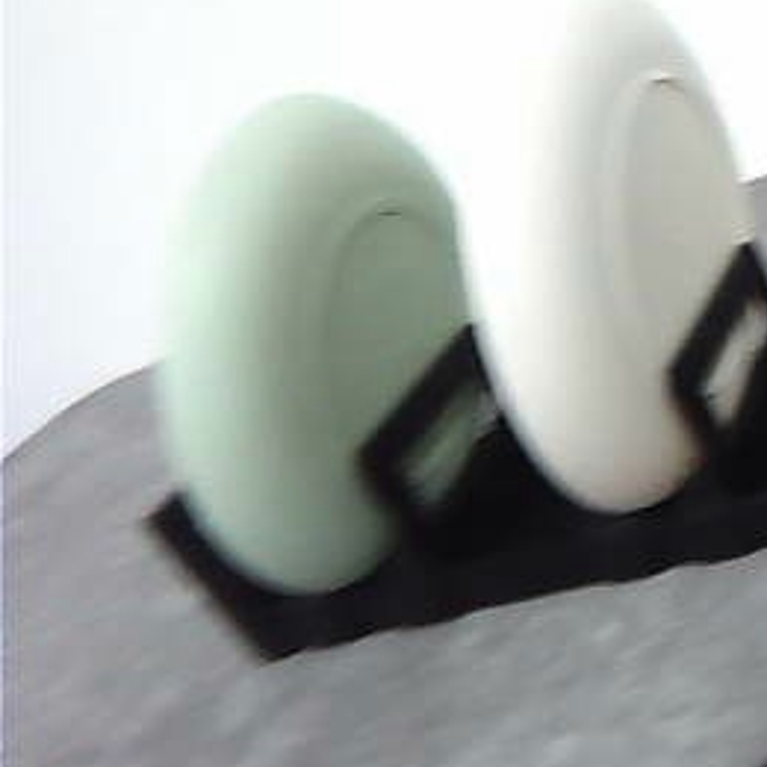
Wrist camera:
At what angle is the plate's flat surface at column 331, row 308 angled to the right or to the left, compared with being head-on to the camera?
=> To the right by 54 deg
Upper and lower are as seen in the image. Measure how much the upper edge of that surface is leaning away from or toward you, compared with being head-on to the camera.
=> Toward me by 3 deg
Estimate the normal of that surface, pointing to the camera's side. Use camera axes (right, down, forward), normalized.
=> x=0.83, y=0.05, z=-0.55
